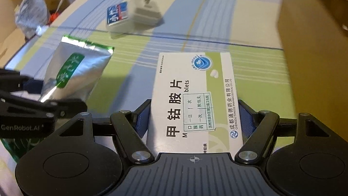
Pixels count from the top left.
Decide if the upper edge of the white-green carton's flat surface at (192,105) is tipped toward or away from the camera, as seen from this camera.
away
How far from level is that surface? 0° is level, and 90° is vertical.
2 degrees
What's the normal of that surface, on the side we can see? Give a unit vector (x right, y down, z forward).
[-0.12, -0.49, -0.86]
